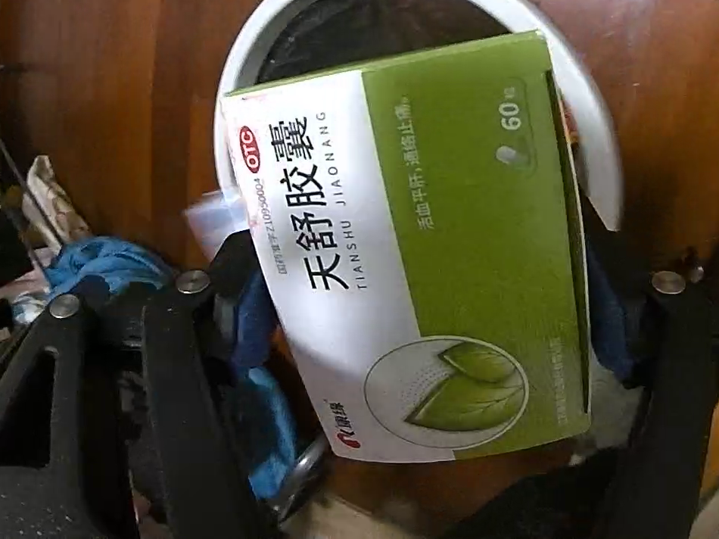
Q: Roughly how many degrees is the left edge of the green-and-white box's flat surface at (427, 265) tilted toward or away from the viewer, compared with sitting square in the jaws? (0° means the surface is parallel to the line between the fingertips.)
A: away by 4°
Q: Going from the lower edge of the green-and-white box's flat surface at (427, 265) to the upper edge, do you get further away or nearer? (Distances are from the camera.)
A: nearer
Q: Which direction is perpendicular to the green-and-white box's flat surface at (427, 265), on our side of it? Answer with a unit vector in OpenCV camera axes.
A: (-0.21, 0.44, -0.88)
